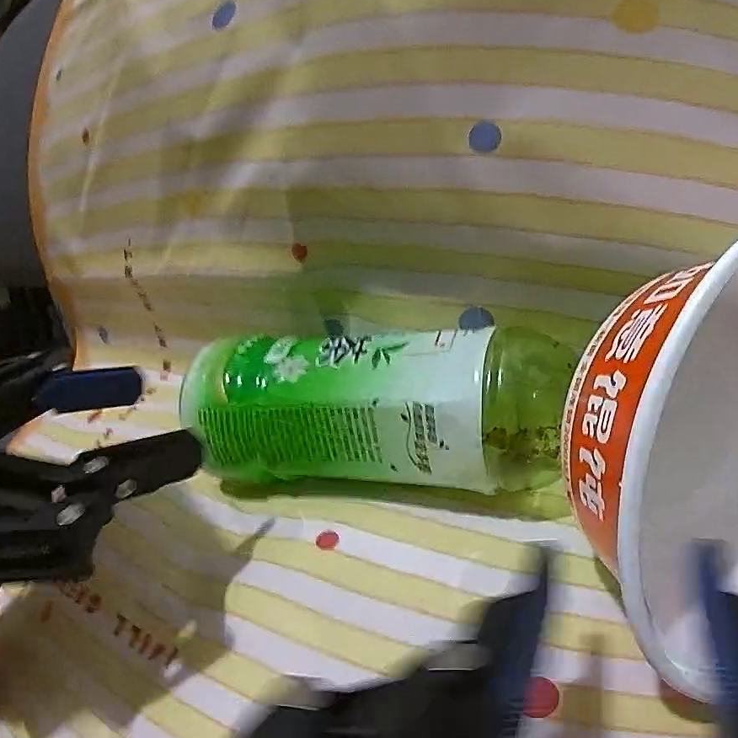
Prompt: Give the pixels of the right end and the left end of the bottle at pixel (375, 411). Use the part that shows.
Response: (575, 421) and (179, 402)

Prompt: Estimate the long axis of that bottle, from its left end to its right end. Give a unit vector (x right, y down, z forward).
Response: x=0.90, y=0.03, z=-0.43

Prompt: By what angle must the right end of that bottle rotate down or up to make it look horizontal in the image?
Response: Turn it 3 degrees up

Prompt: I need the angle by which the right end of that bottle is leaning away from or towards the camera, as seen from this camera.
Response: 29 degrees towards the camera

